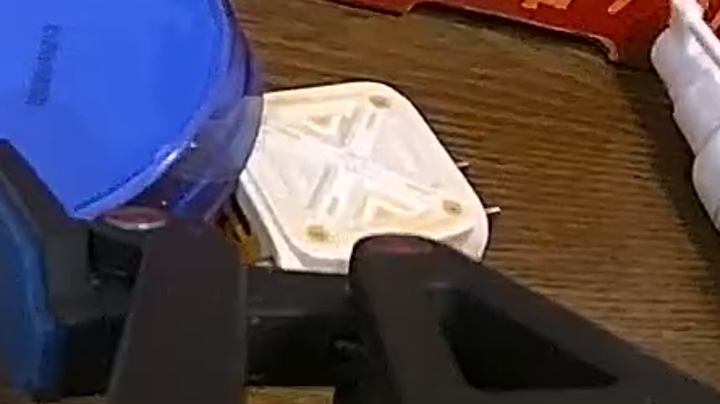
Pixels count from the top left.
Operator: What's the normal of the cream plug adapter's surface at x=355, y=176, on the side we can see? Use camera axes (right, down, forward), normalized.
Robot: x=0.32, y=-0.69, z=-0.65
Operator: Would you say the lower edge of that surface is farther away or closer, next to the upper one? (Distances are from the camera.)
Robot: closer
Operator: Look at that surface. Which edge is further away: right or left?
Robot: the right edge
